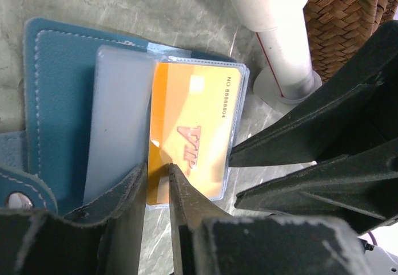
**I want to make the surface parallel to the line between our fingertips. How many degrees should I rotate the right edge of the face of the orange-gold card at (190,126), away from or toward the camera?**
Turn it toward the camera by 27°.

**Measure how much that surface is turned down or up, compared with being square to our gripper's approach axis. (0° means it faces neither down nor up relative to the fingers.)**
Up by 31°.

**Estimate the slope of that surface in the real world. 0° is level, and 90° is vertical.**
21°.

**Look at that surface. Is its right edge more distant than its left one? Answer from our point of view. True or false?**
True.

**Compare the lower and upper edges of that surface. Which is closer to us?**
The upper edge.

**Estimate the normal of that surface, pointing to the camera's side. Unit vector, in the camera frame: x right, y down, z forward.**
(0.55, 0.31, -0.78)

